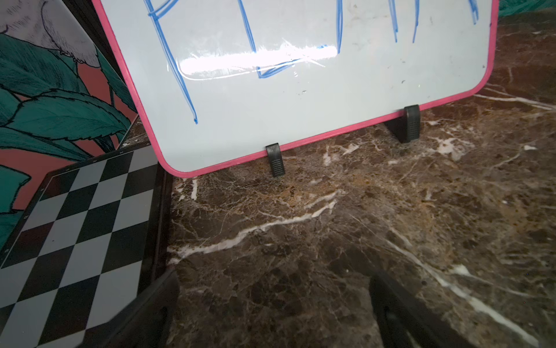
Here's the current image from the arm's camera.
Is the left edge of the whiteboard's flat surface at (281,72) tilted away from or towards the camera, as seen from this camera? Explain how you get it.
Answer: Normal (right, down, forward): [0.13, 0.30, -0.94]
Result: Towards.
